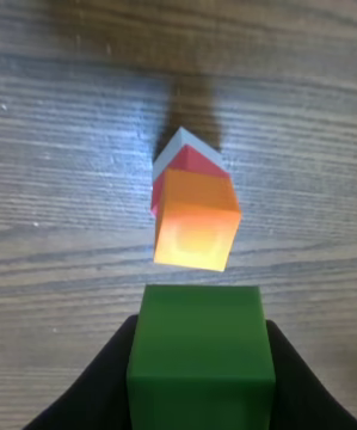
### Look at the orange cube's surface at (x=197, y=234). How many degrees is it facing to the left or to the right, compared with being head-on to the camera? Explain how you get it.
Normal (right, down, forward): (0.11, 0.46, -0.88)
Result: Right by 10 degrees.

